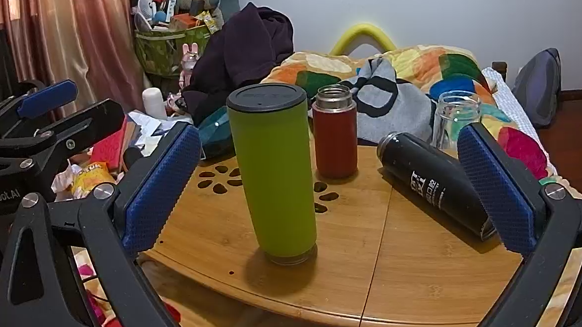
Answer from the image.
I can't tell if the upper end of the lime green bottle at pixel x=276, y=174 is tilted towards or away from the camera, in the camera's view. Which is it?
towards
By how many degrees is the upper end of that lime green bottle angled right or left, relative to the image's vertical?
10 degrees left
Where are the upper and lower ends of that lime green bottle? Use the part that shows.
x=262, y=83 and x=295, y=263
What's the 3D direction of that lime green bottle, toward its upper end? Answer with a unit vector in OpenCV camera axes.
(-0.11, -0.84, -0.54)
